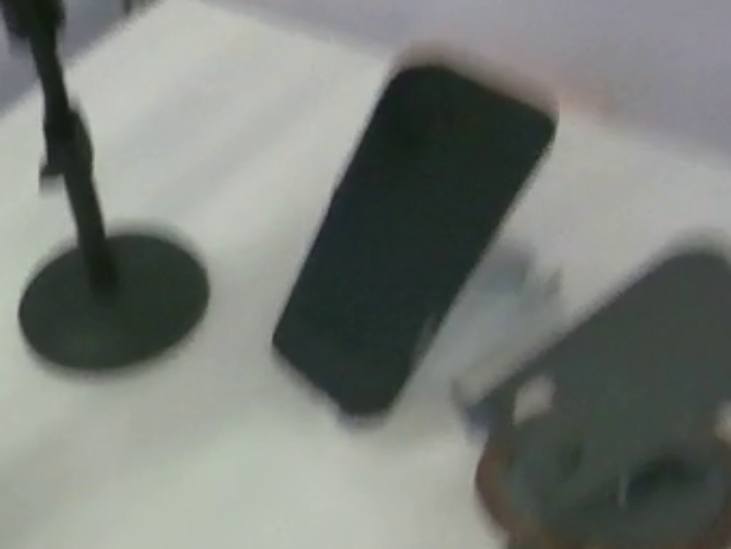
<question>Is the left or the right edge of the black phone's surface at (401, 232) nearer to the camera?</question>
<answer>Right.</answer>
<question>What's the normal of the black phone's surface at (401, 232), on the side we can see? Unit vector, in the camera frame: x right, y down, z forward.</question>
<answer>[-0.68, 0.07, -0.73]</answer>
